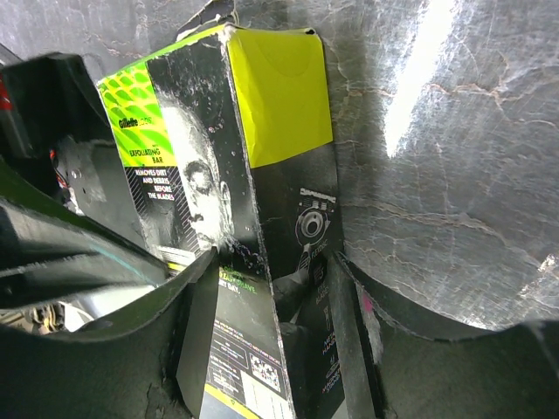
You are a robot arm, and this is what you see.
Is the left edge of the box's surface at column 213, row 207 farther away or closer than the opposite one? farther away
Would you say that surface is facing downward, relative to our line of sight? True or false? true
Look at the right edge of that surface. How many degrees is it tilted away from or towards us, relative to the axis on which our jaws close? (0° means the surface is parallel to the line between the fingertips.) 41 degrees towards
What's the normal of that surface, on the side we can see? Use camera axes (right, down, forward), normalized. (-0.65, 0.32, -0.69)
